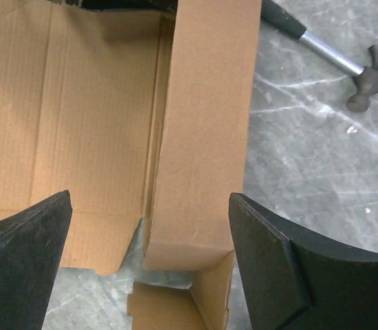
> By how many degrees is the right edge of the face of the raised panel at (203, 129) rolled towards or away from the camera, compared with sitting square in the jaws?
7 degrees away
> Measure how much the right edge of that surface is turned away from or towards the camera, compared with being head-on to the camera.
15 degrees away
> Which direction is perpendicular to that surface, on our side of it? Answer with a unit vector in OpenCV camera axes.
(0.21, -0.03, -0.98)
